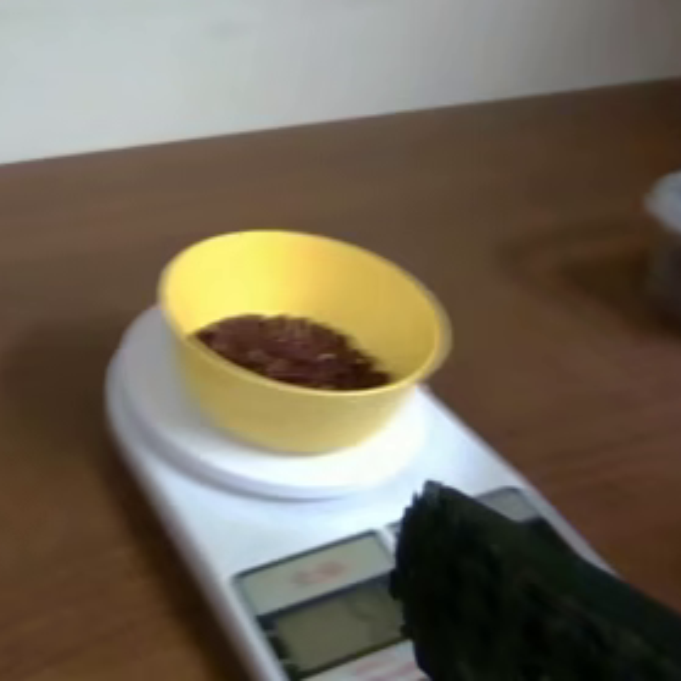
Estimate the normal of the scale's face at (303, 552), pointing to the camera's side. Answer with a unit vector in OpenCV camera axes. [0.26, -0.74, -0.63]
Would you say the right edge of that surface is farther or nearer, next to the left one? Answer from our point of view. farther
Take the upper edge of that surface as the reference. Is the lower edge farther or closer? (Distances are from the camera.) closer
